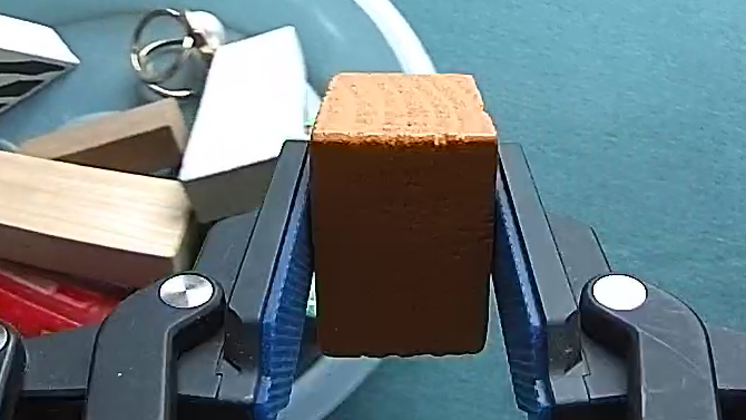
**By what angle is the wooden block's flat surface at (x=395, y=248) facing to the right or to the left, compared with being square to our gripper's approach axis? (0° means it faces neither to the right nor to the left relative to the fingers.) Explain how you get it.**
Normal (right, down, forward): [-0.03, 0.48, -0.87]
Fingers: [0.02, -0.57, 0.82]
Result: 0°

